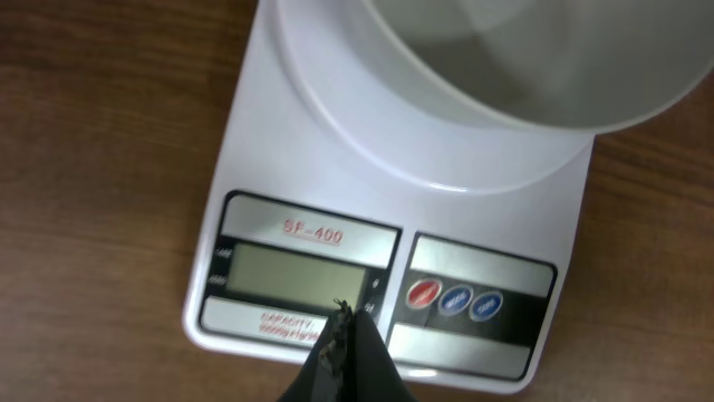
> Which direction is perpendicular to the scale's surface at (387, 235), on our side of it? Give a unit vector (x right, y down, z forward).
[0.17, 0.08, -0.98]
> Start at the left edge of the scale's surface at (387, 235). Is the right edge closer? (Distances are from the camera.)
No.
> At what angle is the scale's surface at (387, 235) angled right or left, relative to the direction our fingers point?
11° right.
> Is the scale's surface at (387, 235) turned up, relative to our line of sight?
No.
